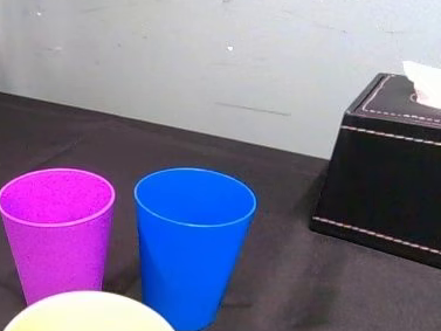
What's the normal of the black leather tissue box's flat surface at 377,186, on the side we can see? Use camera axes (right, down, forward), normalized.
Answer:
[-0.39, 0.35, -0.85]
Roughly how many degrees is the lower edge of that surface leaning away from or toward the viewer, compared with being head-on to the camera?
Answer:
Away by 23 degrees
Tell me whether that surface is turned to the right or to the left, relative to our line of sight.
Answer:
Left
